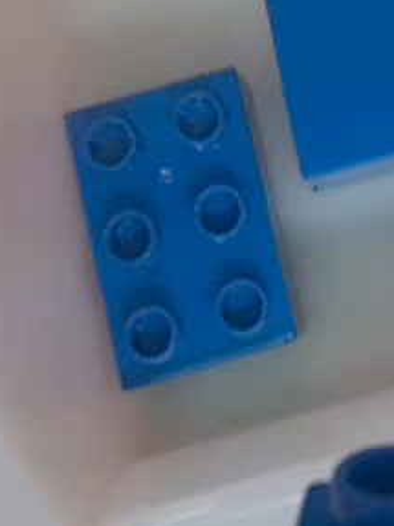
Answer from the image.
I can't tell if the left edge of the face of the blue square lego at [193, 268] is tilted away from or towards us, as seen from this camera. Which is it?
Away from us
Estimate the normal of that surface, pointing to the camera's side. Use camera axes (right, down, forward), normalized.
x=-0.19, y=0.02, z=-0.98
